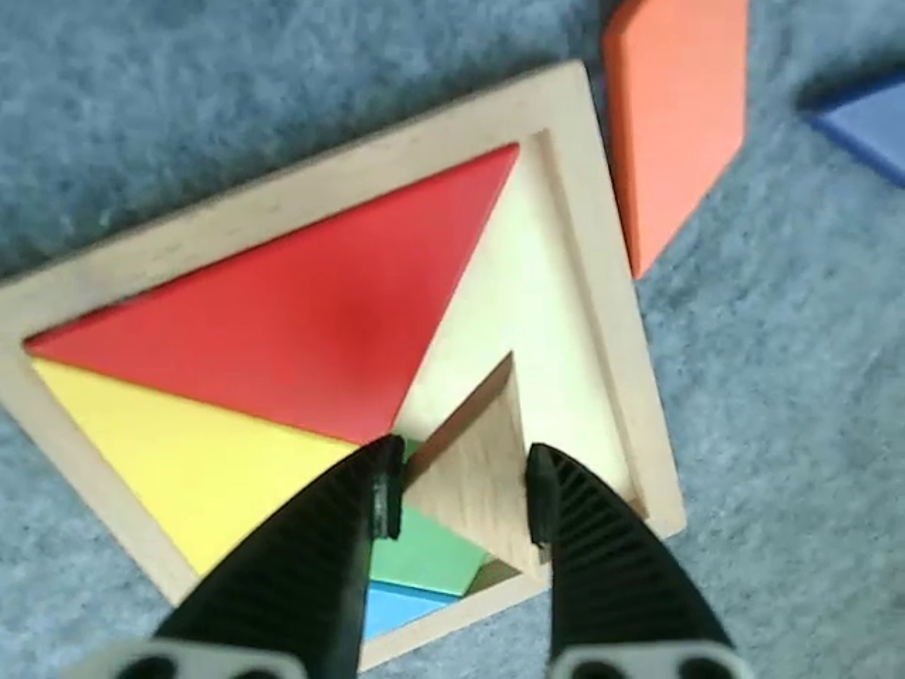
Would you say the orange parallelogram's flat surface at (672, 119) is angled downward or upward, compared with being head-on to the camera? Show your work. Normal (right, down, forward): x=0.20, y=0.45, z=-0.87
Result: Down
